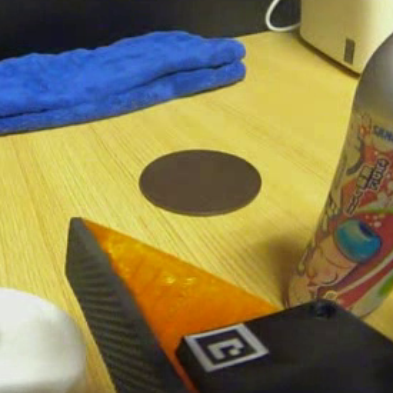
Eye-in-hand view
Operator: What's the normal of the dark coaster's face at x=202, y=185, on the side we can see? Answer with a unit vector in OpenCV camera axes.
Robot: x=0.08, y=-0.80, z=-0.59
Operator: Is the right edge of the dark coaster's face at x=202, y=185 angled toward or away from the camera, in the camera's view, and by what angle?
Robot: Away from the camera by 7°
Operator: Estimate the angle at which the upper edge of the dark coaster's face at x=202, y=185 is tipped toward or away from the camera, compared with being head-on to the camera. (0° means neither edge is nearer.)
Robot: Away from the camera by 55°
